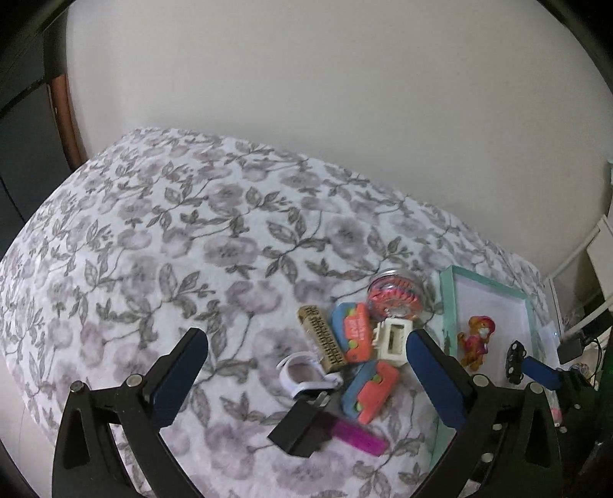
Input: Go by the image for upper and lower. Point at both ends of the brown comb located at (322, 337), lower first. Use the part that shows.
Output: (339, 370) and (305, 304)
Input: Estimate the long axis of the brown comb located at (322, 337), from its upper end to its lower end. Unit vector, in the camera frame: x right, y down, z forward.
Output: x=0.36, y=0.57, z=-0.74
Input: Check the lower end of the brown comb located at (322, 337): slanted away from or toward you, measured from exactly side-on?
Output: toward
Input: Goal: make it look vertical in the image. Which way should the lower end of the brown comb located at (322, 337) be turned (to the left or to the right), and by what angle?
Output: turn it 27 deg left
